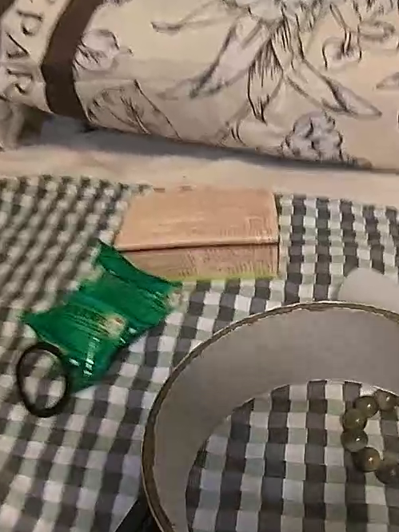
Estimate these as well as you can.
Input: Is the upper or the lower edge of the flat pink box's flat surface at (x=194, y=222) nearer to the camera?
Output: The lower edge
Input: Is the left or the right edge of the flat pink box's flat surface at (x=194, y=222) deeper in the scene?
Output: The left edge
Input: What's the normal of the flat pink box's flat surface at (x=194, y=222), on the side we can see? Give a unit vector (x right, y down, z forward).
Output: x=-0.09, y=-0.78, z=-0.62
